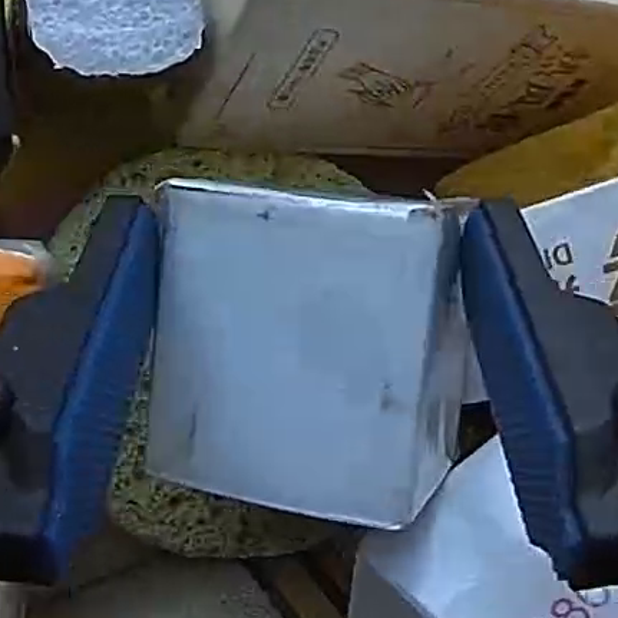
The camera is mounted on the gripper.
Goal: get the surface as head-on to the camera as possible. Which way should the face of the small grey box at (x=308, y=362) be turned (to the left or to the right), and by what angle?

Turn it 13° right.

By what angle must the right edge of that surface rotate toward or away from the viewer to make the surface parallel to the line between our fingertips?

Turn it 13° away from the viewer.

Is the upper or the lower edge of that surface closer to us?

Upper.

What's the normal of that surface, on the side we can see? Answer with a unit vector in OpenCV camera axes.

(-0.21, 0.17, -0.96)

